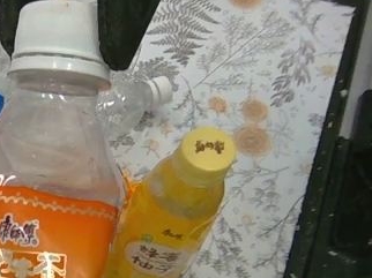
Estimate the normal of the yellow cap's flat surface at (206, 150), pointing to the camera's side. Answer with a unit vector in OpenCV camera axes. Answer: x=0.25, y=-0.53, z=-0.81
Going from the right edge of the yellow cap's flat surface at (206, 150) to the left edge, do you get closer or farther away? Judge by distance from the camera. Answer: closer
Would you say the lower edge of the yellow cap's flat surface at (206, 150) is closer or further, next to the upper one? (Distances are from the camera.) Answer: closer
